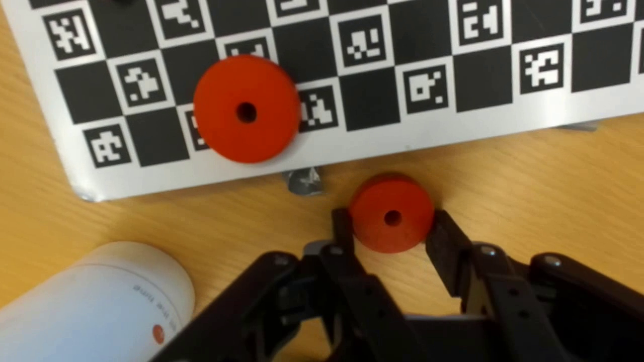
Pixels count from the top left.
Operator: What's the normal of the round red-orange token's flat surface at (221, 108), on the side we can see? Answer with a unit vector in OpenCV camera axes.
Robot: (-0.04, 0.29, -0.95)
